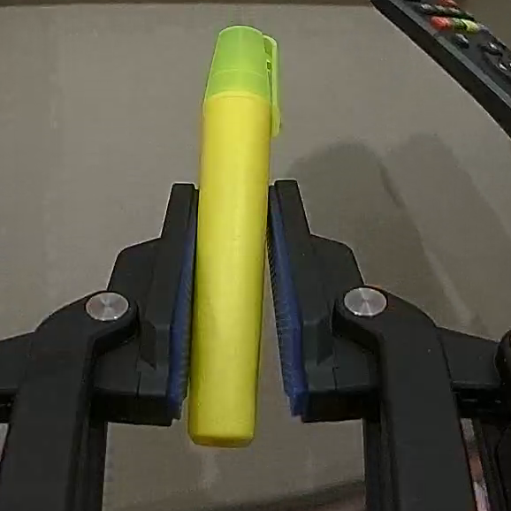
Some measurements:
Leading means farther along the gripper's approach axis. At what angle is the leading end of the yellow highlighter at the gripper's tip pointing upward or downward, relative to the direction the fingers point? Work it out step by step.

Ends: upper (244, 25); lower (217, 447)
Axis, lower to upper (right, down, forward): [0.04, -0.97, 0.25]
Fingers: [-0.06, -0.59, 0.81]
Result: 40° up

